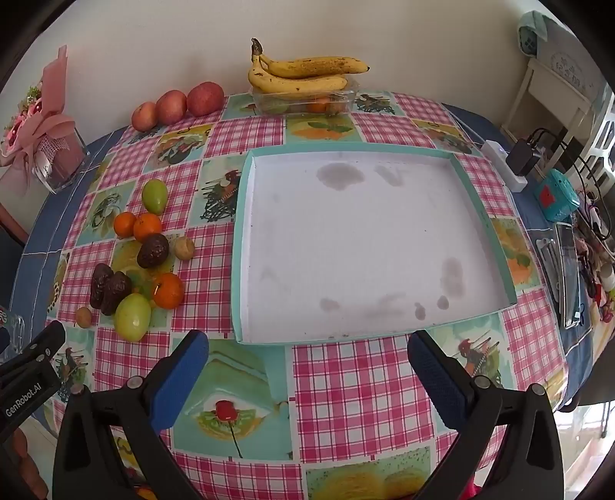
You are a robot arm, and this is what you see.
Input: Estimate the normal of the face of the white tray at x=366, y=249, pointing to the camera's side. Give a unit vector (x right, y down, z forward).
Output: x=-0.01, y=-0.46, z=-0.89
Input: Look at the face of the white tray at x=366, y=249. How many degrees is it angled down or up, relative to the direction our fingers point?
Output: up by 39 deg
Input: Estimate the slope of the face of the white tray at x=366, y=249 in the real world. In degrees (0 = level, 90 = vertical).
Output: 1 deg
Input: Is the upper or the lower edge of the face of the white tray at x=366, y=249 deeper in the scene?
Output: upper
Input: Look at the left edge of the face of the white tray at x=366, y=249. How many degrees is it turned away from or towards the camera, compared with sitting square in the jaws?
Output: away by 1 deg
